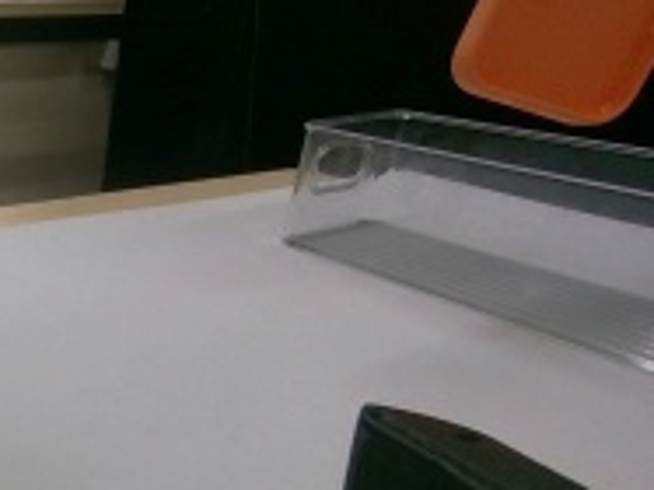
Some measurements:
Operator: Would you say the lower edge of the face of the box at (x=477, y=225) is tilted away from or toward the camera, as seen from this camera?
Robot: Away.
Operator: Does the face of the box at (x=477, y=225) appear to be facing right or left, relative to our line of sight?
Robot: Left.
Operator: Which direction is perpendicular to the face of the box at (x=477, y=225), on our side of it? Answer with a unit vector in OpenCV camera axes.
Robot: (-0.57, 0.17, -0.80)
